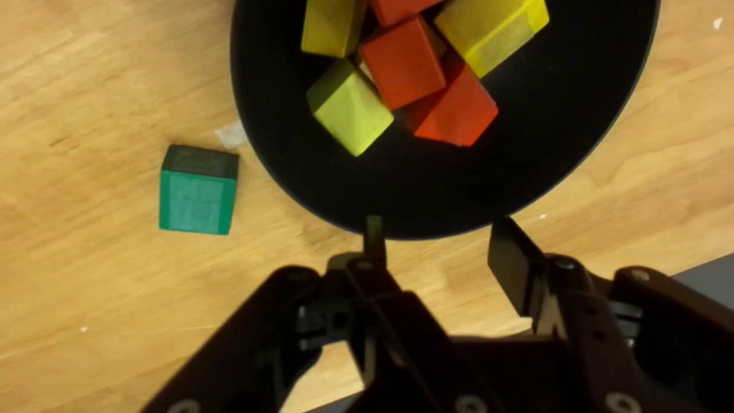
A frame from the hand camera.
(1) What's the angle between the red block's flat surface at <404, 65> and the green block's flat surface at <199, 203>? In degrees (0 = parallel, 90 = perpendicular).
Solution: 15 deg.
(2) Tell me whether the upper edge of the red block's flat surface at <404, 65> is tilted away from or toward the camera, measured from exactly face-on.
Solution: Toward.
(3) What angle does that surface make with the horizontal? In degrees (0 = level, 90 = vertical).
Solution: 14 deg.
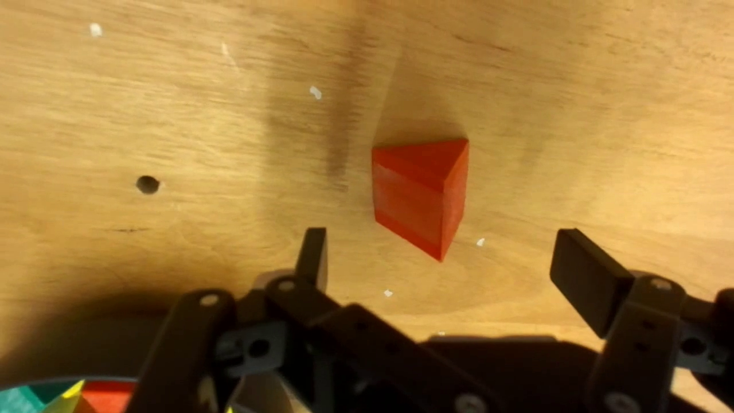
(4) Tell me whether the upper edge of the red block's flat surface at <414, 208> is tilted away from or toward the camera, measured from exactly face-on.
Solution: Toward.
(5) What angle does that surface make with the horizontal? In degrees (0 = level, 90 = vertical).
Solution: 58 deg.
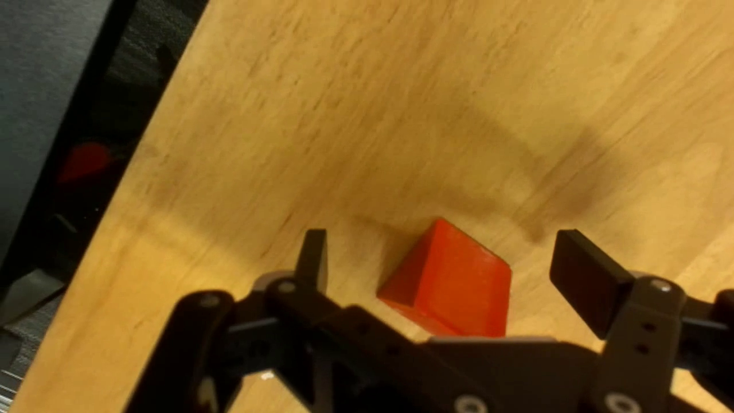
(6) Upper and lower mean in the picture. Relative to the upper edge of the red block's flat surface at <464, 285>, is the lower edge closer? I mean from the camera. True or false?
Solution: True.
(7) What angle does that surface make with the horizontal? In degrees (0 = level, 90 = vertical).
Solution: 59 deg.
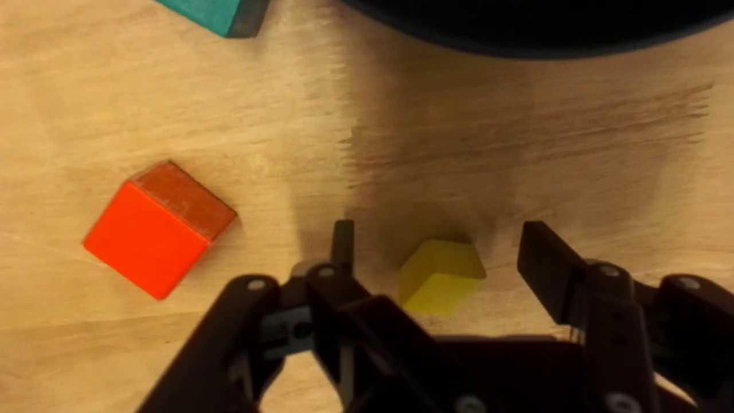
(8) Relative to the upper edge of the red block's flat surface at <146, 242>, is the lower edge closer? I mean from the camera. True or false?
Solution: False.
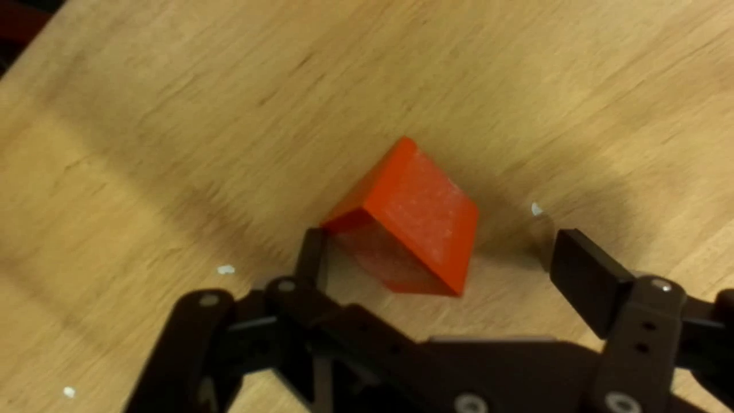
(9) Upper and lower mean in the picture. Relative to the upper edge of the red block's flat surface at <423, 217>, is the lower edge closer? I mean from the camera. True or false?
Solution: True.
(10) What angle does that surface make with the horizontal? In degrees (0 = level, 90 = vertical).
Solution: 53 deg.
